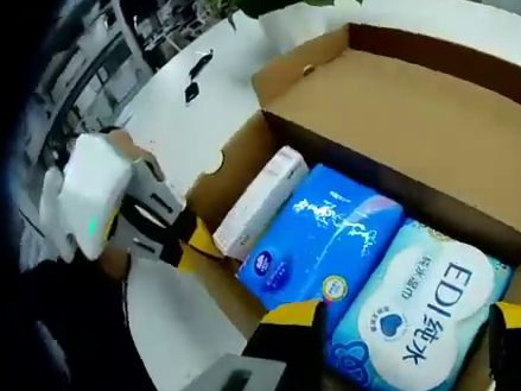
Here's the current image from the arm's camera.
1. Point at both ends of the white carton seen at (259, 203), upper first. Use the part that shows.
(299, 153) and (223, 254)
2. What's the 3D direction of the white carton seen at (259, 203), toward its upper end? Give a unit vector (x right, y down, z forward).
x=0.63, y=-0.77, z=0.06
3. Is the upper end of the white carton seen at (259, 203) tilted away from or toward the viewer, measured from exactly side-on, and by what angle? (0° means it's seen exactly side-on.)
2° away
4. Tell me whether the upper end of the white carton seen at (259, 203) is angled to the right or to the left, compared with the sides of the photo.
right
